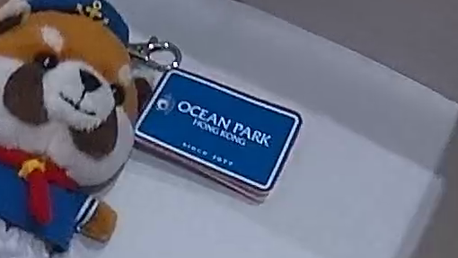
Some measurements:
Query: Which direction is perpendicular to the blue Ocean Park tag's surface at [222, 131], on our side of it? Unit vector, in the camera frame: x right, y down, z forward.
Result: x=0.05, y=-0.56, z=-0.83
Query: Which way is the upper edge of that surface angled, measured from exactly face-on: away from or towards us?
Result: away from us
